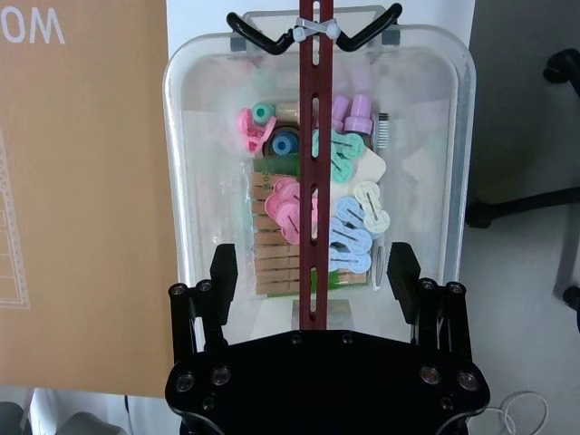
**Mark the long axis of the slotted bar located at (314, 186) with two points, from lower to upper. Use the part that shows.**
(312, 328) and (316, 34)

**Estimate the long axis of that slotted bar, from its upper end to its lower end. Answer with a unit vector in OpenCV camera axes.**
x=0.01, y=0.95, z=0.32

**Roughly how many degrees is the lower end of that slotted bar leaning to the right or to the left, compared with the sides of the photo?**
Left by 1°.

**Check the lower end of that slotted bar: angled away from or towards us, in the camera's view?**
Away.

